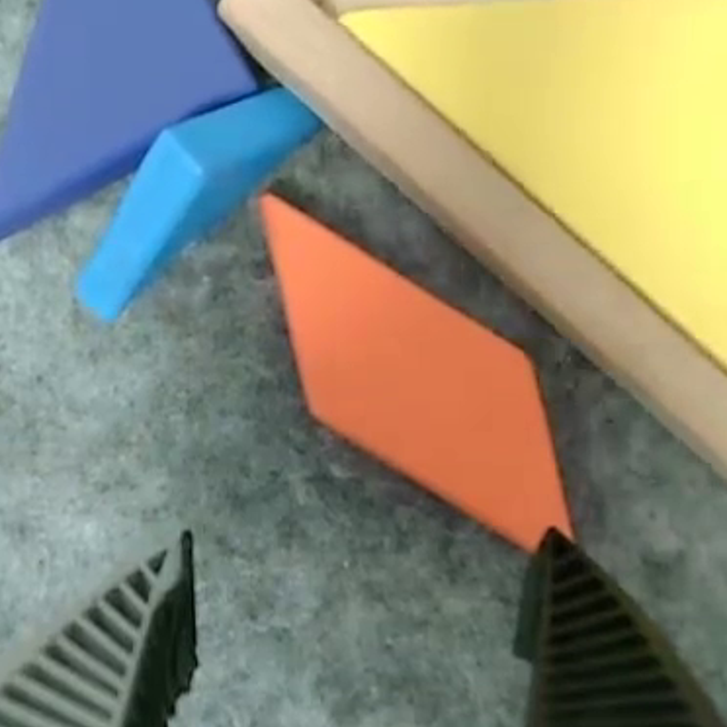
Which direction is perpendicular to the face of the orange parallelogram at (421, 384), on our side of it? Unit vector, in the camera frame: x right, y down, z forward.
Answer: [0.04, -0.04, -1.00]
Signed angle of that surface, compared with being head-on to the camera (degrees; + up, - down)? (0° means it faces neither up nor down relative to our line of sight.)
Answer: 1
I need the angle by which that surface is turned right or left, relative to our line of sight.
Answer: 6° right
